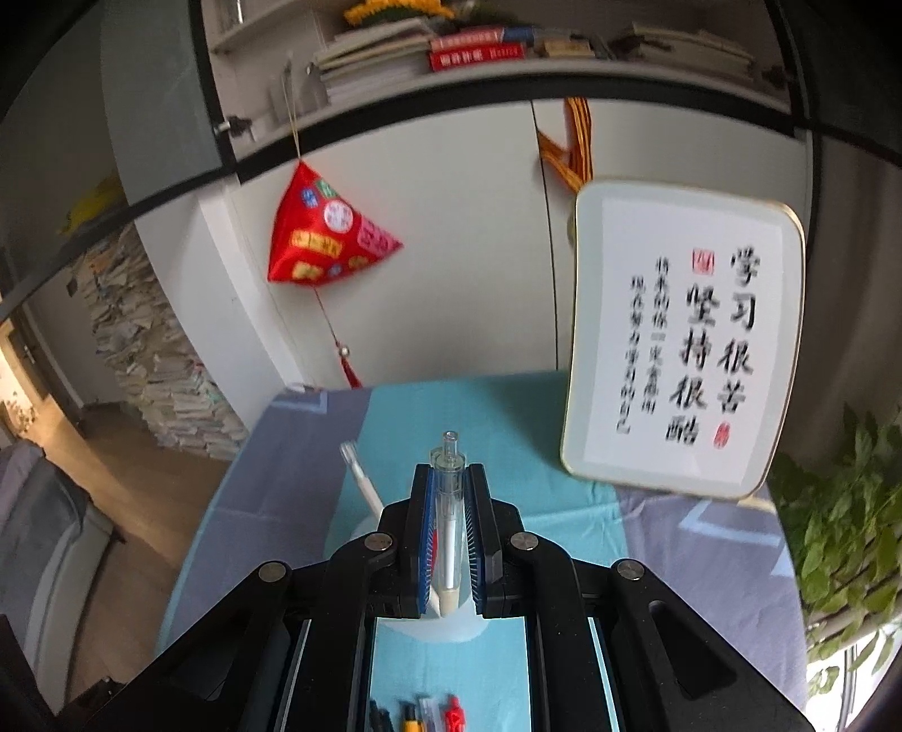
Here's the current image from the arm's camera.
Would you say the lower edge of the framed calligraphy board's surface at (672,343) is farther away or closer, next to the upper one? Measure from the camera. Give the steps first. Normal (right, down, forward): x=-0.45, y=0.22, z=-0.87
Result: Farther away.
